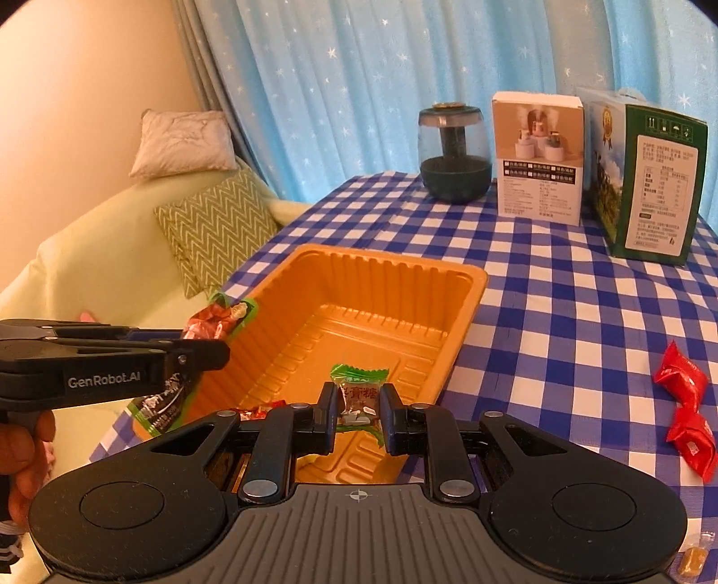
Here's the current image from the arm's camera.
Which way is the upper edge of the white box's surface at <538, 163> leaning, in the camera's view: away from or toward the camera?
toward
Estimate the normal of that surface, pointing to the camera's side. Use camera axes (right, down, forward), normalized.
x=-0.51, y=0.58, z=-0.64
